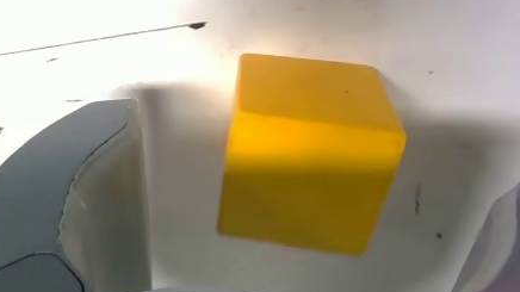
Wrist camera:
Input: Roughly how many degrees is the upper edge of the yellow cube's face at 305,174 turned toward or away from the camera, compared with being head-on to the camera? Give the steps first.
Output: Normal (right, down, forward): (-0.03, 0.48, -0.88)
Result: toward by 32 deg
